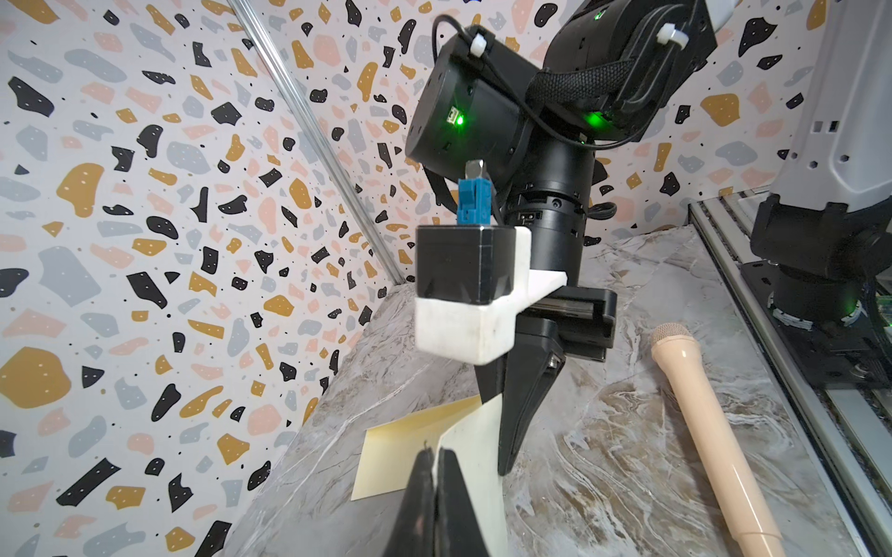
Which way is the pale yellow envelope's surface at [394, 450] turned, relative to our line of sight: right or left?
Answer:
Left
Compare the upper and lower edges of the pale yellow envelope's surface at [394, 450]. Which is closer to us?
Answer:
The lower edge
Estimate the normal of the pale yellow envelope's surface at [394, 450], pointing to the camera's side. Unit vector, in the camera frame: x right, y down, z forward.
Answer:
x=-0.40, y=-0.79, z=-0.47
